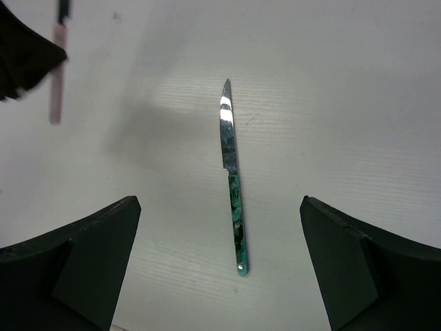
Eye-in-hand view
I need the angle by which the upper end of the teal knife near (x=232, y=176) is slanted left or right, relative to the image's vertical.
6° left
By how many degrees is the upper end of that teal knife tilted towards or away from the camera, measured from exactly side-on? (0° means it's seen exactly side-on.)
8° away from the camera
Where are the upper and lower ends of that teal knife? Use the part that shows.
(x=222, y=80) and (x=243, y=276)
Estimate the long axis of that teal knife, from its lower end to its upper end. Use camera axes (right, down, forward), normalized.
(-0.10, -0.98, 0.16)
